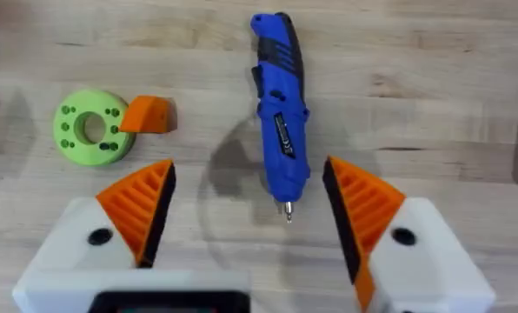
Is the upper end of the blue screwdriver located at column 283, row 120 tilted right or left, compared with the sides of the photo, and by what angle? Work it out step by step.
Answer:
Ends: upper column 278, row 11; lower column 288, row 222
Result: 3 deg left
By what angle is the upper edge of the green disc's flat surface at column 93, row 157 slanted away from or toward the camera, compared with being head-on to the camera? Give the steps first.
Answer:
Normal (right, down, forward): (-0.01, 0.06, -1.00)
Result: 4 deg toward
